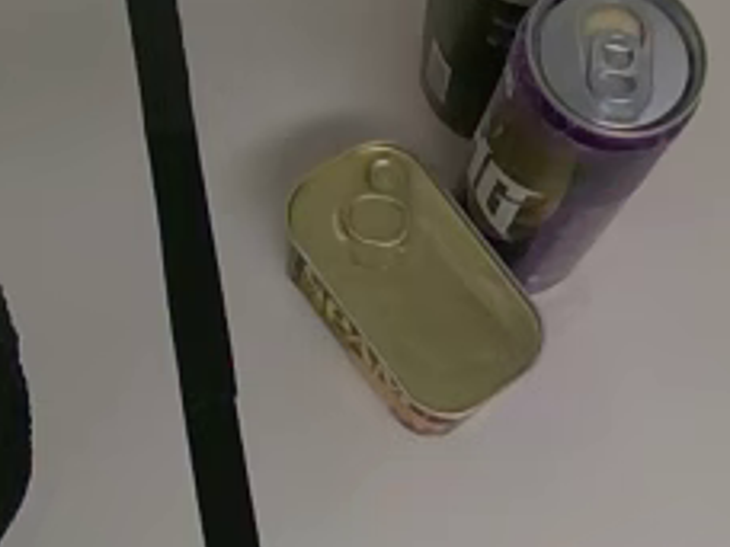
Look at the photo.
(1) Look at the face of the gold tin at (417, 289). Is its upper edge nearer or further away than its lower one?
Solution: further away
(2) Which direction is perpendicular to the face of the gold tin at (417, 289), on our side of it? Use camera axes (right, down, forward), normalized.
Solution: (0.05, -0.29, -0.95)
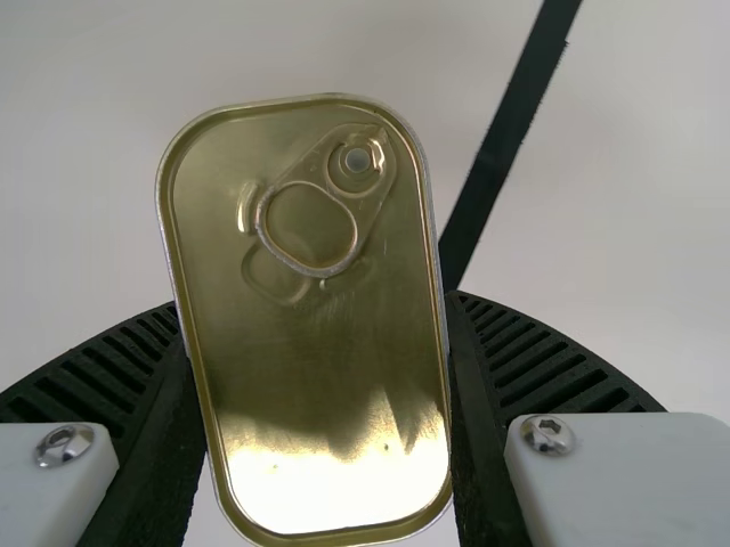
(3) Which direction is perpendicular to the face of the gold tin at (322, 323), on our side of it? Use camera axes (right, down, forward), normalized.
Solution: (0.05, 0.05, -1.00)
